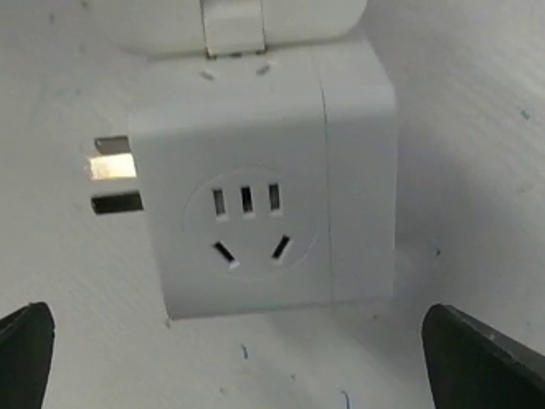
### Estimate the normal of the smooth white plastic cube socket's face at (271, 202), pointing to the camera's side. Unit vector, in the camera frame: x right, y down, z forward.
x=0.04, y=0.47, z=-0.88

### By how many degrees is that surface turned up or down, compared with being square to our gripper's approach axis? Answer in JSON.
{"direction": "up", "degrees": 19}

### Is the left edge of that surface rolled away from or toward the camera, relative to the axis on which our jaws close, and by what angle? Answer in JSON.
{"direction": "none", "degrees": 0}

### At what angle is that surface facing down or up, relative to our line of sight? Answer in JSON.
{"direction": "down", "degrees": 28}

